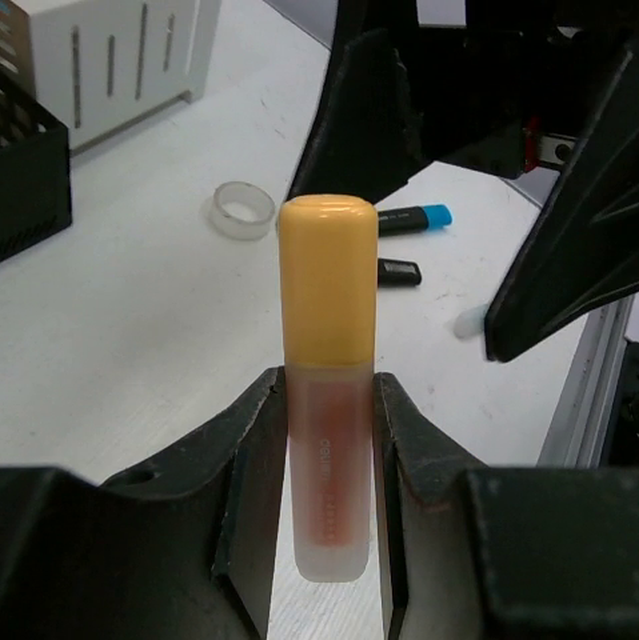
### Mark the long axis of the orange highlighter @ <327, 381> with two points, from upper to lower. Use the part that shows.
<320, 195> and <334, 581>

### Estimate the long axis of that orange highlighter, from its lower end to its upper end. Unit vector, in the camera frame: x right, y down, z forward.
(-0.04, -0.91, -0.40)

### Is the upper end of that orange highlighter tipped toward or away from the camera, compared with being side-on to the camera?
toward the camera

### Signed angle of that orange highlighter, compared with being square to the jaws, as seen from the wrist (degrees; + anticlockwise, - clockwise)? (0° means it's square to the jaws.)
1

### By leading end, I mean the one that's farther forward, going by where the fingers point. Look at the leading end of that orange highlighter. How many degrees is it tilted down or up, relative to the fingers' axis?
64° up

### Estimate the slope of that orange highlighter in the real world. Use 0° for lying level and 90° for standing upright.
51°

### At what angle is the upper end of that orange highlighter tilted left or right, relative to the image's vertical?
2° left

